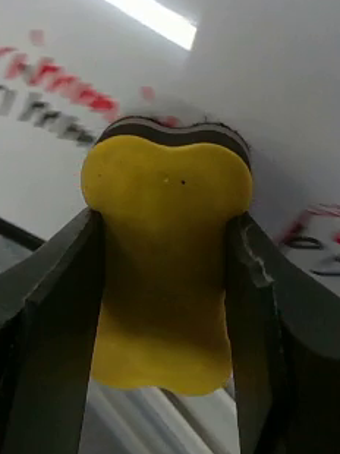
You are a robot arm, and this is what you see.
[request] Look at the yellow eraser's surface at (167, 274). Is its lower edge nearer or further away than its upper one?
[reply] Further away
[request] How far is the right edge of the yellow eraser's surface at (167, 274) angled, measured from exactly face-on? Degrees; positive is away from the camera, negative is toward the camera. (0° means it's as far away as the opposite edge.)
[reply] -7
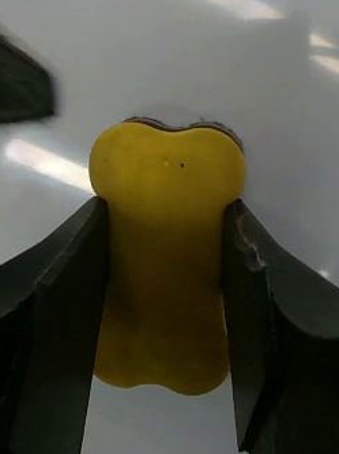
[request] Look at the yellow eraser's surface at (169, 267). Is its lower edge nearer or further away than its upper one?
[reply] Further away
